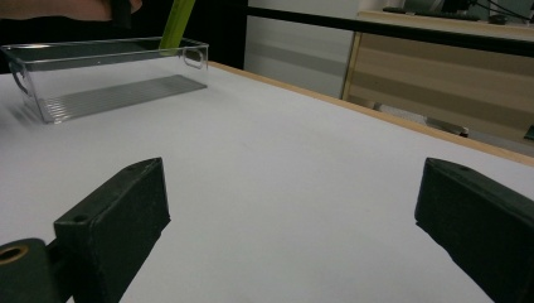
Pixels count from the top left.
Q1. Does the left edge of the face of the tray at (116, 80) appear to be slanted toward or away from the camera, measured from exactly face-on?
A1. toward

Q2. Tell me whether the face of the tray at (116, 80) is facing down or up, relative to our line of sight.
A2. down

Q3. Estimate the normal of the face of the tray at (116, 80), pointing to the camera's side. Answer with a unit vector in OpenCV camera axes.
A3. [0.78, 0.40, -0.48]

